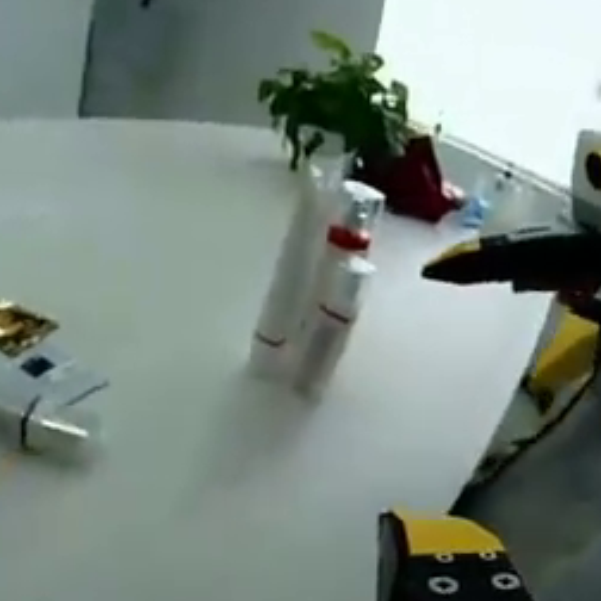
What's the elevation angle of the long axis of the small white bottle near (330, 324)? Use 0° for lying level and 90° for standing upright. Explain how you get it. Ends: lower (302, 394); upper (356, 254)
Axis, upper to lower (right, down, forward): [-0.31, 0.88, 0.37]
Up: [0.31, -0.86, -0.41]
Result: 87 degrees
